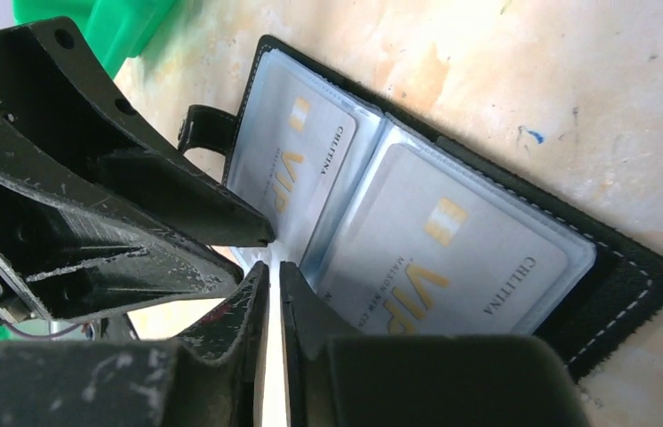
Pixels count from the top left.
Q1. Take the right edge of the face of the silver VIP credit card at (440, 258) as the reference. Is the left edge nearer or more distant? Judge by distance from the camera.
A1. More distant.

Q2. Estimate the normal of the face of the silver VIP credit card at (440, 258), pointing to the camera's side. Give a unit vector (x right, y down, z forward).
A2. x=-0.67, y=0.06, z=-0.74

